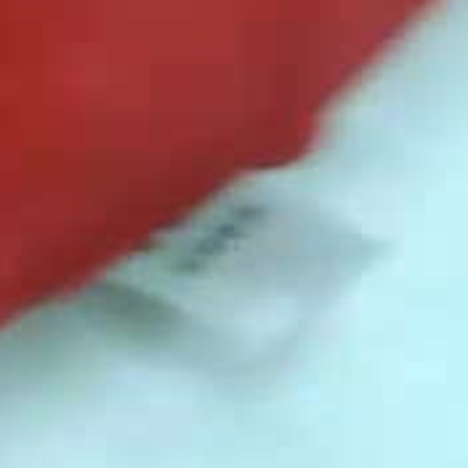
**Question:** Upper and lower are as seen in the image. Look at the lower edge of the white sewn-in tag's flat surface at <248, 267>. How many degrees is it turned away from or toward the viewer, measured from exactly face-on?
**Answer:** 16 degrees away

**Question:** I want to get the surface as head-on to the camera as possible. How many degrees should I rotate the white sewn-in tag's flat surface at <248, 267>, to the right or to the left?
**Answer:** turn it 12 degrees left

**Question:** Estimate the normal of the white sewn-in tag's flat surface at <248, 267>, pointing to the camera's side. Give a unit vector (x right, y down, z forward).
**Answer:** x=0.19, y=0.24, z=-0.95

